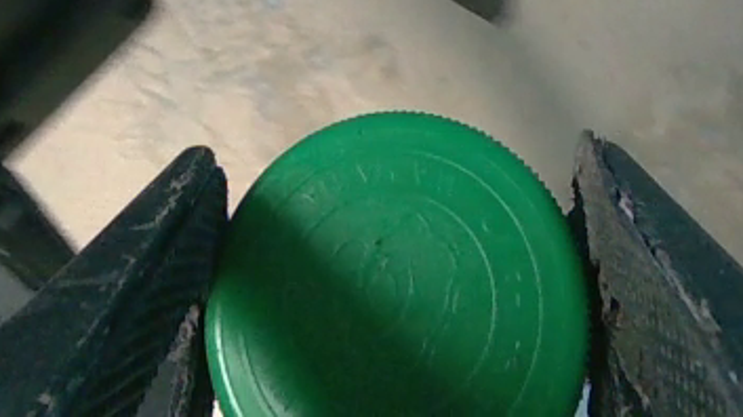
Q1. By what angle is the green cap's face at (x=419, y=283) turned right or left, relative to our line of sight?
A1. 1° left

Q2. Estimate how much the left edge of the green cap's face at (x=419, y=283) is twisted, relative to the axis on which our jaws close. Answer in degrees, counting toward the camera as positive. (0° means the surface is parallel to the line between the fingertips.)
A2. -2

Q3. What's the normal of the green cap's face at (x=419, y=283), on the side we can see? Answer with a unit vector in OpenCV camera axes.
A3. [-0.07, -0.18, -0.98]

